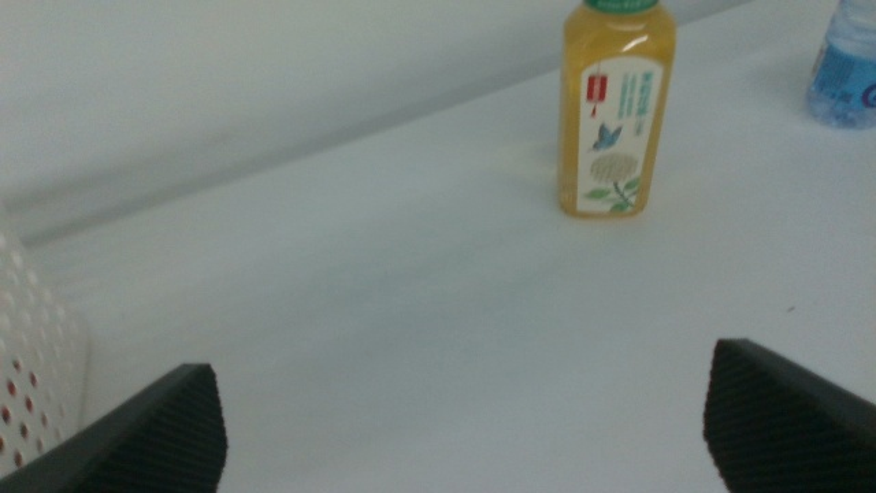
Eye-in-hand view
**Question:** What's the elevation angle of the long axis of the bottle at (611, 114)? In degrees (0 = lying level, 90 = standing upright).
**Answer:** 88°

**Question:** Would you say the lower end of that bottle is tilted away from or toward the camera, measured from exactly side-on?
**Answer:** away from the camera

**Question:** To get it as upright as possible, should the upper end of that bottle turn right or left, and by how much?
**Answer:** 0°

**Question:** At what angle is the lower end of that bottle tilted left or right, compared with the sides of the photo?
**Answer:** left by 7°

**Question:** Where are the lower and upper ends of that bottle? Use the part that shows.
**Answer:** (599, 218) and (624, 0)

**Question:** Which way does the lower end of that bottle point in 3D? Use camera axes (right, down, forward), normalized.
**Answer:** [0.10, 0.70, 0.71]

